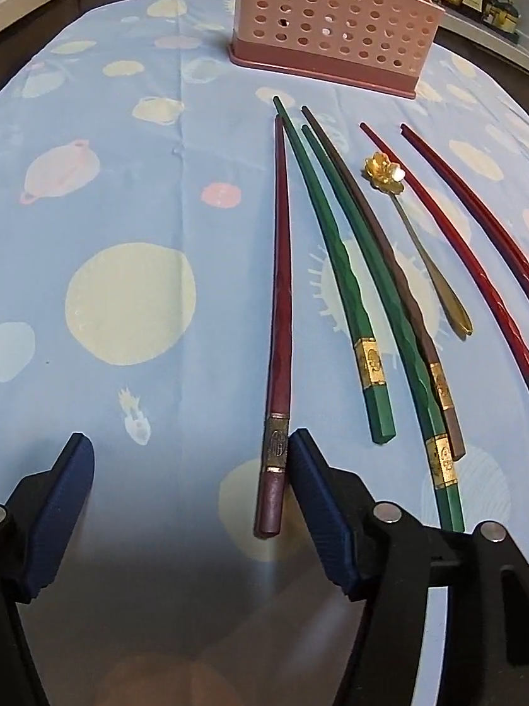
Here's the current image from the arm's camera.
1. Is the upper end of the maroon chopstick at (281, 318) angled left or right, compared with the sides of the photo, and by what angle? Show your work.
Ends: upper (276, 96); lower (265, 539)
Result: Right by 1°
